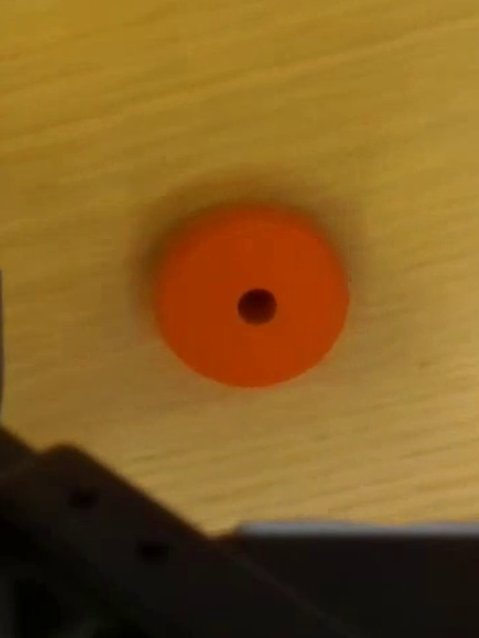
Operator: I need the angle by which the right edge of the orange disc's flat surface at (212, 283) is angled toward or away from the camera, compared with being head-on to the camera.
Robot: 5 degrees away
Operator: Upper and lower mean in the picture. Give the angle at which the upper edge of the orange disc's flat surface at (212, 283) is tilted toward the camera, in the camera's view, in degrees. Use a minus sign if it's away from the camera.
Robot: 22
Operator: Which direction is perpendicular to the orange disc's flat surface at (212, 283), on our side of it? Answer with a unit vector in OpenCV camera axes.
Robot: (0.11, 0.41, -0.90)
